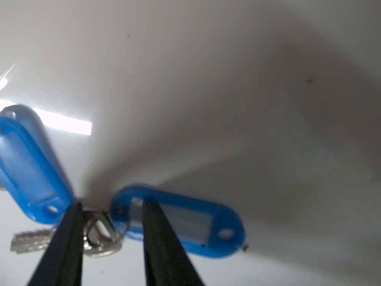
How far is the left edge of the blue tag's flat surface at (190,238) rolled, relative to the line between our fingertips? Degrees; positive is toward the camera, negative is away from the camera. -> -10
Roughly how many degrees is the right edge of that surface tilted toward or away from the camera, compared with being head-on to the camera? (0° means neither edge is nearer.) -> away by 6 degrees
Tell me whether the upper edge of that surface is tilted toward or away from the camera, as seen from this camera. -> toward
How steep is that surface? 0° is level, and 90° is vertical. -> 4 degrees
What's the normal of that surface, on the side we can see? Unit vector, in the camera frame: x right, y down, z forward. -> [0.11, 0.44, -0.89]
